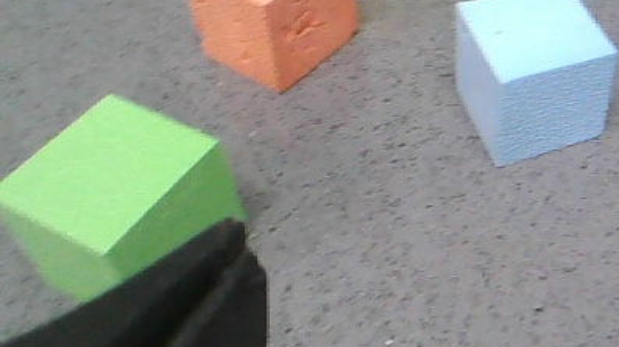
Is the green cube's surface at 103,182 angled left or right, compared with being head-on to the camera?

left

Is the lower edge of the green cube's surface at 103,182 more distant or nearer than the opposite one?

nearer

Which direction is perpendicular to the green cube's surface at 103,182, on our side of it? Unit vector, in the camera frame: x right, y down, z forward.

[-0.18, -0.63, -0.76]

